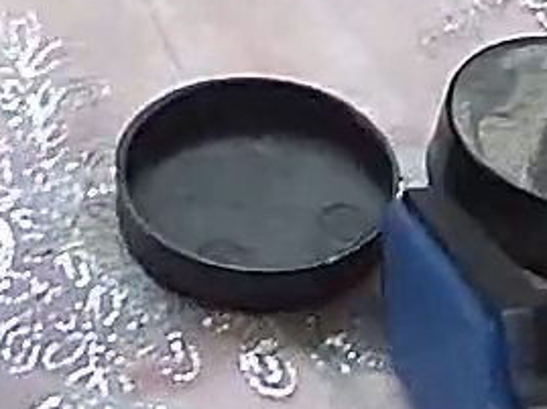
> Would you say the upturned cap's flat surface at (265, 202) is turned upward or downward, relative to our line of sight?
Up
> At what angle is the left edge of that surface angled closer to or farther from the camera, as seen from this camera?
4° closer
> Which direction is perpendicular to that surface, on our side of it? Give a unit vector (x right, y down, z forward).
(0.05, -0.71, -0.70)
